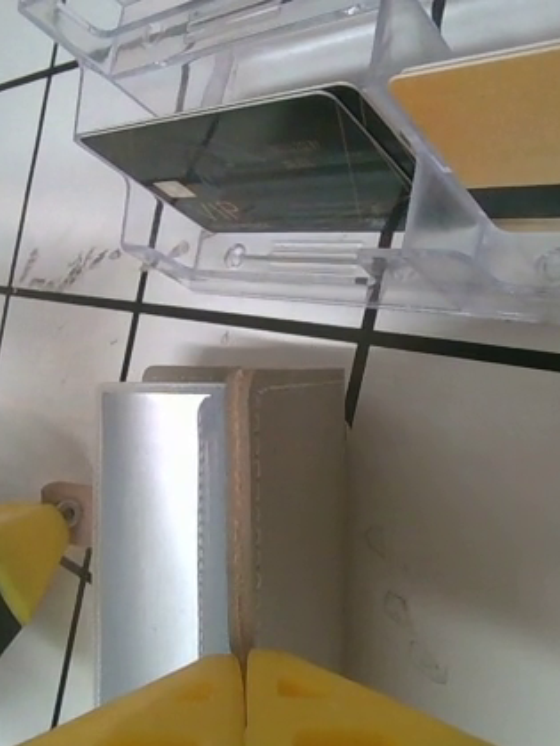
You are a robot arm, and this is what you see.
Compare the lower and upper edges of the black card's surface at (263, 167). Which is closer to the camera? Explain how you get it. Normal (right, down, forward): [-0.30, 0.94, -0.16]
Result: The upper edge
